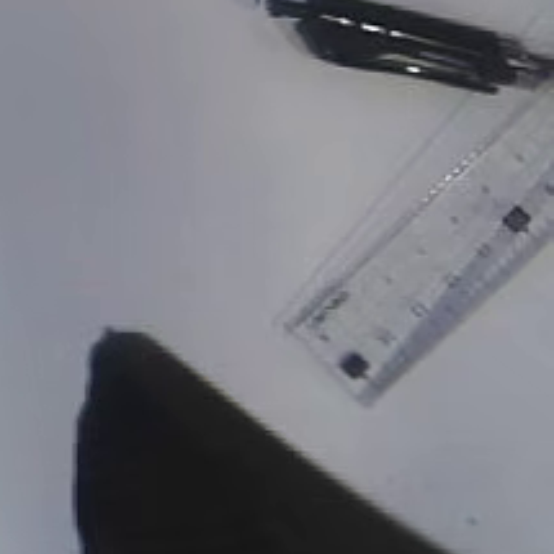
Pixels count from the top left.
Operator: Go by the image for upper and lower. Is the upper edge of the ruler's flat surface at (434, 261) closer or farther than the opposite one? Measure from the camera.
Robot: closer
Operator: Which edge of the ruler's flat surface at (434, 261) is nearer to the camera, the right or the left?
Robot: left
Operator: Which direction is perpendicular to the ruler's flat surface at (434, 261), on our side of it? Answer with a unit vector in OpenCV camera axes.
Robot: [0.37, 0.20, -0.91]
